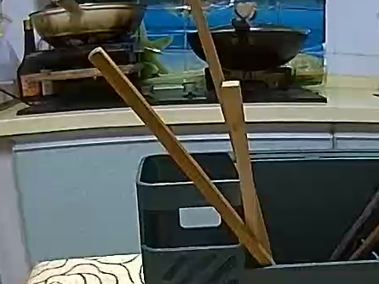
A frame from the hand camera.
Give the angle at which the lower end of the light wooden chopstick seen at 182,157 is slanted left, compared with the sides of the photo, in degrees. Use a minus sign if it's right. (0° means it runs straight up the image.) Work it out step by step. Ends: lower 268,266; upper 93,50
Result: -39
